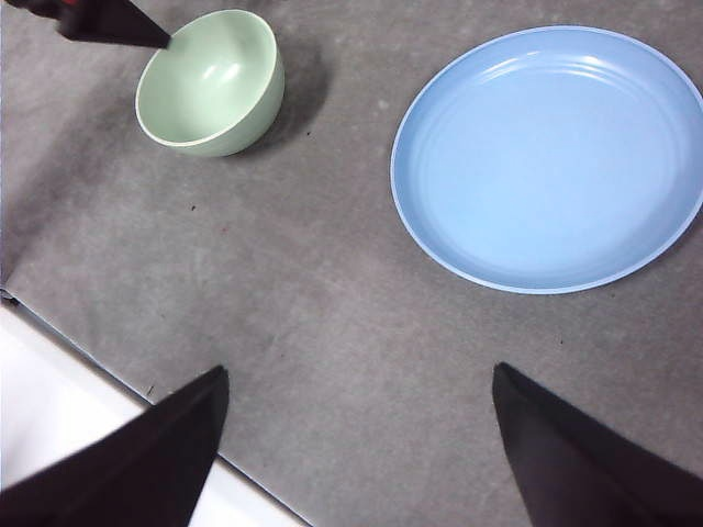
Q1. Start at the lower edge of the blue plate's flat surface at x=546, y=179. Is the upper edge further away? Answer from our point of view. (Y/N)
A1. Y

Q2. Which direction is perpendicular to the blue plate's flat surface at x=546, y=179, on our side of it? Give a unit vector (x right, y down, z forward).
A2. [-0.35, -0.33, -0.88]

